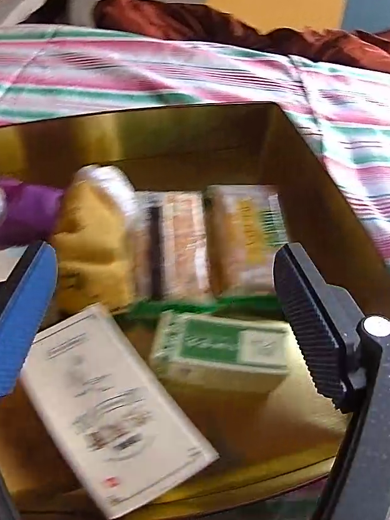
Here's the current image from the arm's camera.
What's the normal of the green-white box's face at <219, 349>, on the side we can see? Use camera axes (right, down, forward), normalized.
x=0.08, y=-0.57, z=-0.82

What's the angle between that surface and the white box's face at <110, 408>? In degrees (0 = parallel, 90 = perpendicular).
2°.

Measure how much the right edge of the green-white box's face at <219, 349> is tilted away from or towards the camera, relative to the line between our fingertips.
0°.

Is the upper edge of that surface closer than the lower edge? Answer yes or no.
No.

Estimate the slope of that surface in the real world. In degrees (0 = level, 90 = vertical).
3°.

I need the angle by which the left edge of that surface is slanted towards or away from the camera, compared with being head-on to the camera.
8° towards.

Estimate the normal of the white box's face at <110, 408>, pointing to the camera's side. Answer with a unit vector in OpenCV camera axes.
x=0.05, y=-0.55, z=-0.83

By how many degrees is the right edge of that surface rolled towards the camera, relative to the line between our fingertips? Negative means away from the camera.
1

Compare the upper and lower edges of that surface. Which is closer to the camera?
Lower.

